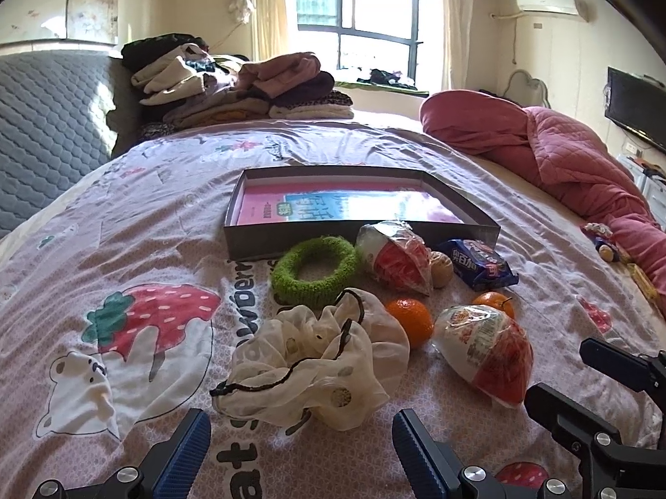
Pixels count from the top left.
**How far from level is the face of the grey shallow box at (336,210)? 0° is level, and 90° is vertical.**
3 deg

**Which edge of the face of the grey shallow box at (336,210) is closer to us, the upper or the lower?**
the lower edge

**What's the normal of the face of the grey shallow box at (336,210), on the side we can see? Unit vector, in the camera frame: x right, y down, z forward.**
[0.04, -0.87, -0.49]

